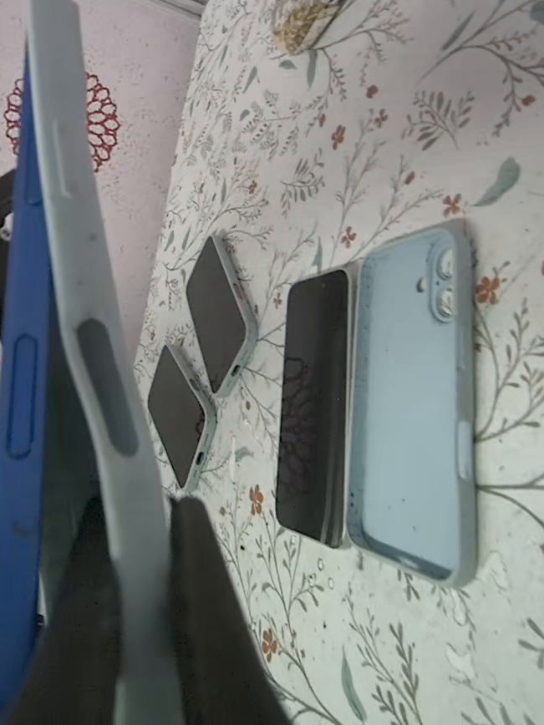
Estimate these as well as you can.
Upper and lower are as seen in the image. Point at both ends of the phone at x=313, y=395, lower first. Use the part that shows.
x=307, y=540 and x=319, y=265
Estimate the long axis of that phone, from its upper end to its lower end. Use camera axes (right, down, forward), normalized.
x=-0.10, y=0.99, z=-0.08
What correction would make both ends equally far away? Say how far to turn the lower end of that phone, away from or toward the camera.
Turn it away from the camera by 2°
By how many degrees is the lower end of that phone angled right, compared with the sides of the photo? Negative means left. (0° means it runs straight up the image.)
-3
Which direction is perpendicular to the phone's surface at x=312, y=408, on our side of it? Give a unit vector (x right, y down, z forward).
x=-0.85, y=-0.13, z=-0.51
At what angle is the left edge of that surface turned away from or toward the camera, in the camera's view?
Away by 55°
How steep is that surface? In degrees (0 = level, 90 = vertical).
3°
